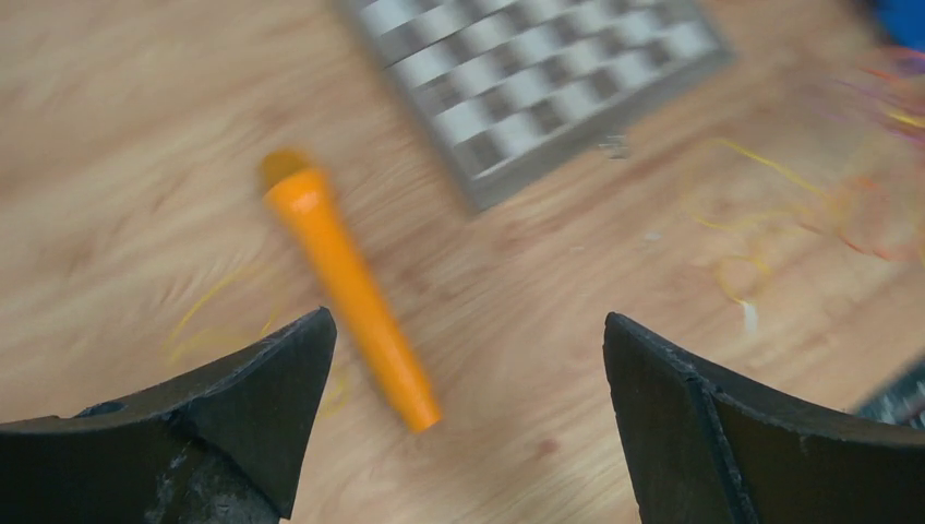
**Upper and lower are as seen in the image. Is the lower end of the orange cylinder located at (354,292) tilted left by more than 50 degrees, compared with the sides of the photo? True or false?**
False

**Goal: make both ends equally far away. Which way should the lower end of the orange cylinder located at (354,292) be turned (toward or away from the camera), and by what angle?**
Turn it 7 degrees away from the camera

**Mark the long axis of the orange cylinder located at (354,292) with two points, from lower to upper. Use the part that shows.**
(429,427) and (277,152)

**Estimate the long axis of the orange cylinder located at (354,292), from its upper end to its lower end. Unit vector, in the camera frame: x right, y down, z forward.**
(0.49, 0.87, -0.06)

